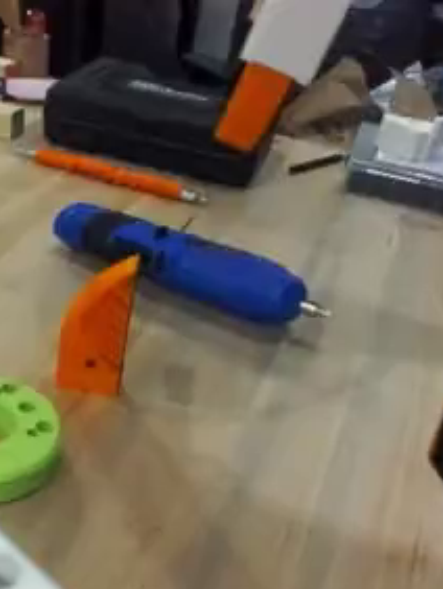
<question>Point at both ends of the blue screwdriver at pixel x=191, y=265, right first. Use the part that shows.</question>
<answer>x=326, y=321 and x=58, y=210</answer>
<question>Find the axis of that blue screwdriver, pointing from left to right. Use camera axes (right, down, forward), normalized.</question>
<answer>[0.87, 0.38, -0.32]</answer>
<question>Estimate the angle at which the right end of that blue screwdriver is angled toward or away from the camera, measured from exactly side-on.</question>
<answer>Toward by 22°.</answer>
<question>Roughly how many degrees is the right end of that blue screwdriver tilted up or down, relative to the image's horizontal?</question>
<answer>Down by 22°.</answer>
